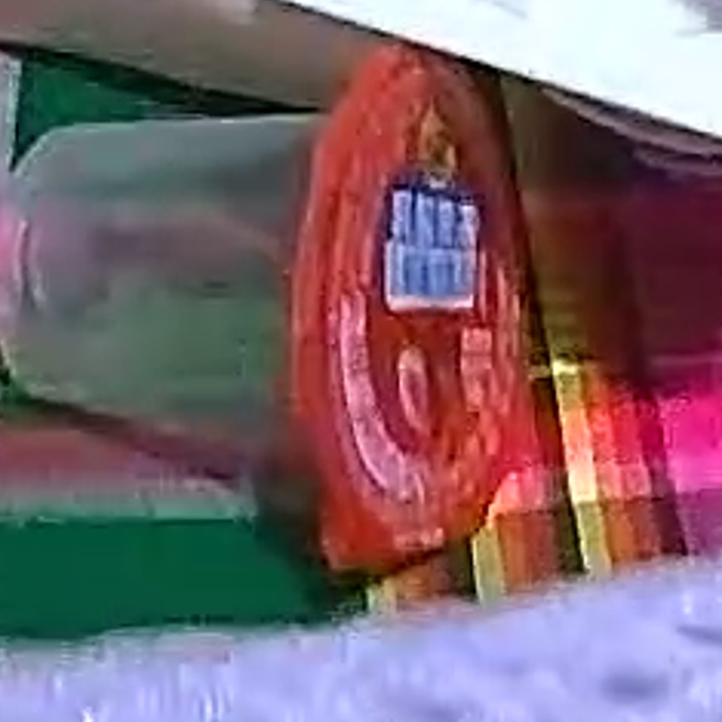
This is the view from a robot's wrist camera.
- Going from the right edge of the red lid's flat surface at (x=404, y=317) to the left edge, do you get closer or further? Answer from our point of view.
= closer
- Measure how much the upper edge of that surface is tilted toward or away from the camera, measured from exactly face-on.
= 6 deg toward
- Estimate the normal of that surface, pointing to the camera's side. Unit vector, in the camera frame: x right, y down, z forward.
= x=0.90, y=0.05, z=-0.44
